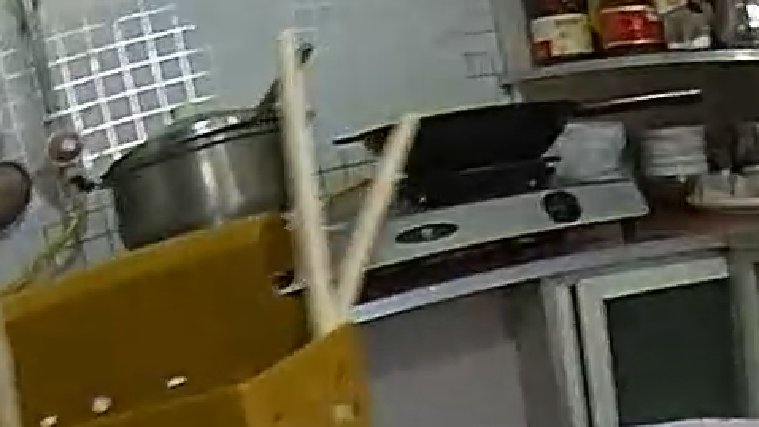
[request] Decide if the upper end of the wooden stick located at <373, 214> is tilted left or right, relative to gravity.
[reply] right
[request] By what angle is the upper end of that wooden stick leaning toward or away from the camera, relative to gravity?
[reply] away by 21°
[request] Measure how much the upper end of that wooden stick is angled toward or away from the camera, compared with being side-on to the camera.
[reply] away by 16°
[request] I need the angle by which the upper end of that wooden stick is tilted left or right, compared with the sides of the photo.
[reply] right by 20°
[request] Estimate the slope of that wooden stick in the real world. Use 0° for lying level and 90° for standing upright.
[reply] 56°
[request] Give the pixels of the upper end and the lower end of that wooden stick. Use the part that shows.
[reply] <411, 112> and <338, 317>
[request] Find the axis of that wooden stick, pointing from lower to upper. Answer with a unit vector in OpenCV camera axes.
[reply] [0.28, -0.92, 0.28]
